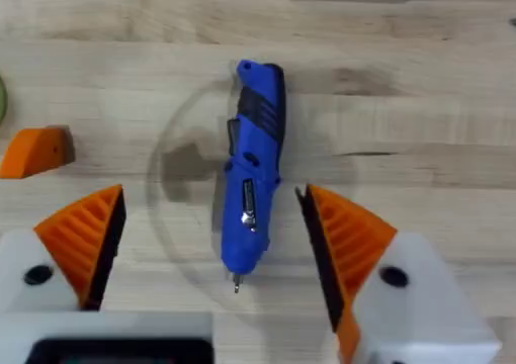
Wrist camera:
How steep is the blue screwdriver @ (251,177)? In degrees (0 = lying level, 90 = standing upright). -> 4°
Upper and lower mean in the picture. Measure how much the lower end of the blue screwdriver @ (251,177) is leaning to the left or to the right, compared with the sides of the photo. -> left by 8°
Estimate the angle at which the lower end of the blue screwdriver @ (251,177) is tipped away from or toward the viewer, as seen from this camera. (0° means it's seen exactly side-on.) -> away by 4°
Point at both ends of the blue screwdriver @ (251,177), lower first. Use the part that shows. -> (234,292) and (267,62)
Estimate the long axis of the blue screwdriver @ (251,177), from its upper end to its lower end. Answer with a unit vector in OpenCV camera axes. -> [-0.14, 0.99, 0.07]
